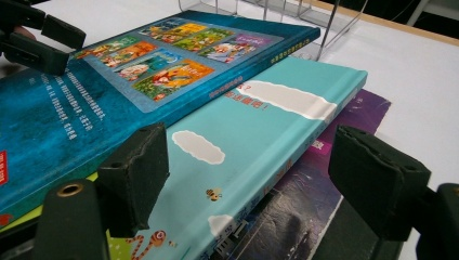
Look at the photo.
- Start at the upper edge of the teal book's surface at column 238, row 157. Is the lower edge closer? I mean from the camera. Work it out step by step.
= Normal (right, down, forward): x=-0.16, y=-0.74, z=-0.66
Result: yes
